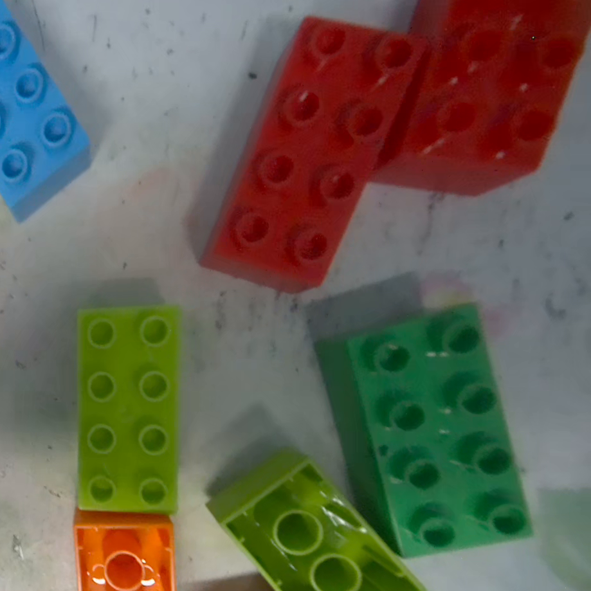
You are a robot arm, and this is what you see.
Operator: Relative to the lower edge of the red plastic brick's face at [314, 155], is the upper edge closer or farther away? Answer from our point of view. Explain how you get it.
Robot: Normal (right, down, forward): [0.29, -0.13, -0.95]
Result: farther away
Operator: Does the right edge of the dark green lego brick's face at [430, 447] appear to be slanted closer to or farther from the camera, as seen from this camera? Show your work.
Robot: Normal (right, down, forward): [0.33, -0.13, -0.93]
Result: farther
